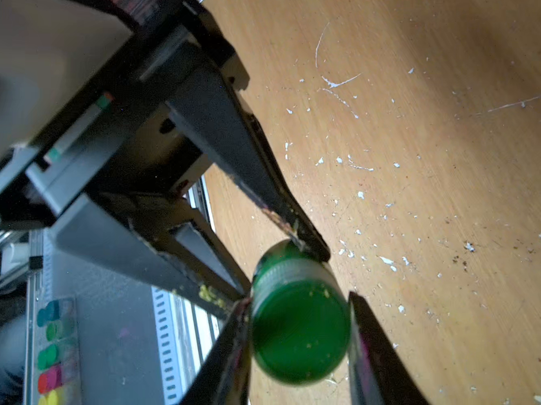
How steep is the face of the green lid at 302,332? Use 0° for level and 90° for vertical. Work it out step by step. Normal (right, down, forward): x=-0.06, y=0.18, z=-0.98
Up: x=-0.53, y=-0.07, z=-0.84
Result: 32°
